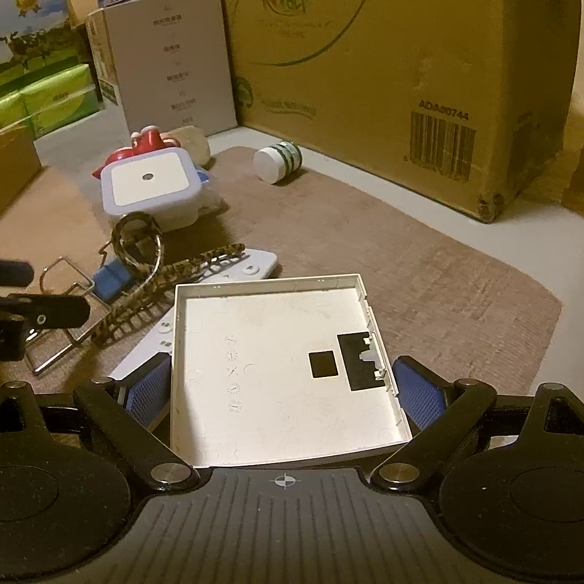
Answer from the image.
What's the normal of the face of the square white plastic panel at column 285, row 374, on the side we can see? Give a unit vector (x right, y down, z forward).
(0.06, -0.62, -0.78)
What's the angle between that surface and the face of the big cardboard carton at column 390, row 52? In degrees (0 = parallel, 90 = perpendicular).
88 deg
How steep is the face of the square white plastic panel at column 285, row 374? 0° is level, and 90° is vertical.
10 deg
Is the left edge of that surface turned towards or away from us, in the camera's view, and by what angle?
3 deg towards us
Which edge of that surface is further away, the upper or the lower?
The upper edge
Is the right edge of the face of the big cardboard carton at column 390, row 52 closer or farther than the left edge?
Closer
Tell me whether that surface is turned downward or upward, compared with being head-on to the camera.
Downward
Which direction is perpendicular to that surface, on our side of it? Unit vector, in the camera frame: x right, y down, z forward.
(-0.75, 0.50, -0.43)
